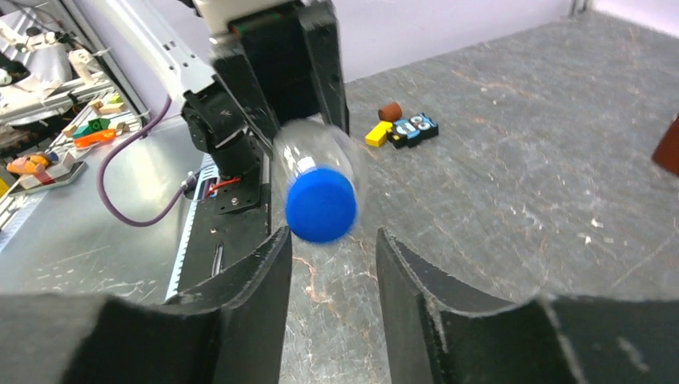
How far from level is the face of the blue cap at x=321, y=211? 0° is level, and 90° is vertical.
60 deg
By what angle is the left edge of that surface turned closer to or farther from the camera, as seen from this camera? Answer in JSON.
{"direction": "closer", "degrees": 2}
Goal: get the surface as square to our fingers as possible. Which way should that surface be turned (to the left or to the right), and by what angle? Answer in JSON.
{"turn": "left", "degrees": 7}
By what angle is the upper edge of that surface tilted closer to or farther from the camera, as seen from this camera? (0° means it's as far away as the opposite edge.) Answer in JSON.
{"direction": "closer", "degrees": 13}
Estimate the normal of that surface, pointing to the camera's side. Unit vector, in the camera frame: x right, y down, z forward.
(0.09, 0.17, -0.98)
